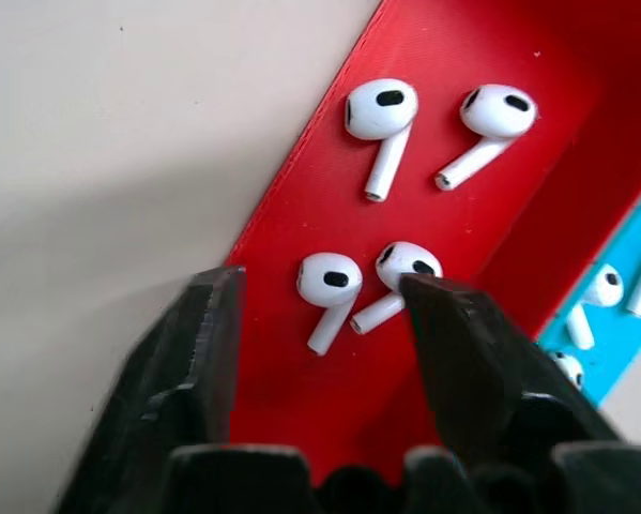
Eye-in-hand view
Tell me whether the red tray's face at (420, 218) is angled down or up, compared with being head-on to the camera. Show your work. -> Normal (right, down, forward): (0.22, 0.23, -0.95)
Result: Down
